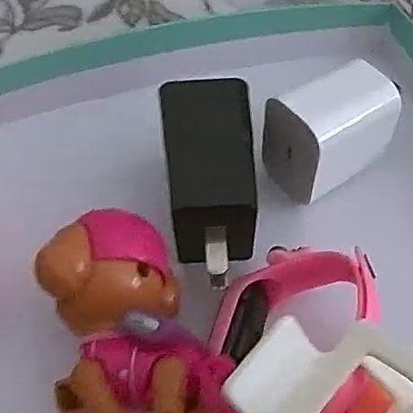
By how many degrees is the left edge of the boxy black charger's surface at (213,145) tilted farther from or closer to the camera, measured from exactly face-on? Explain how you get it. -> Normal (right, down, forward): [-0.01, -0.48, -0.88]
Result: 0 degrees.
